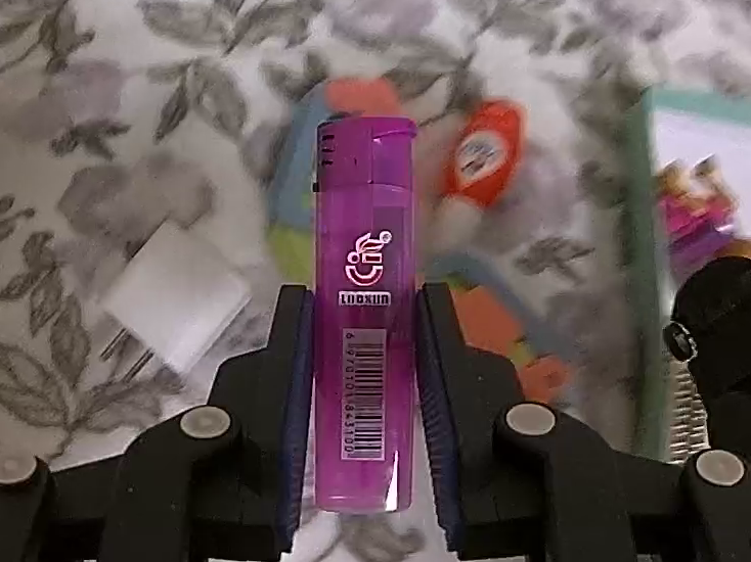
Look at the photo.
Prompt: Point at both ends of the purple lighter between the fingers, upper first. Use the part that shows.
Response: (366,115) and (363,515)

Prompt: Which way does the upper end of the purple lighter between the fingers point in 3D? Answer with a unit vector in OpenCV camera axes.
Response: x=0.00, y=-1.00, z=0.03

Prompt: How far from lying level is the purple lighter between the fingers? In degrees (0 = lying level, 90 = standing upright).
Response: 15 degrees

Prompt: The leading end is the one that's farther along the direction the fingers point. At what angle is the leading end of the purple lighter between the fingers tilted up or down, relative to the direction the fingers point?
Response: 60 degrees up

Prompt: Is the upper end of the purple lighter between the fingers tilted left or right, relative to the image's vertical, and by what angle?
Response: 0 degrees

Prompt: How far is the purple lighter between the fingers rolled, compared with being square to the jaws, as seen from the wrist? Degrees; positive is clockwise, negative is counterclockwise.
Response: 0

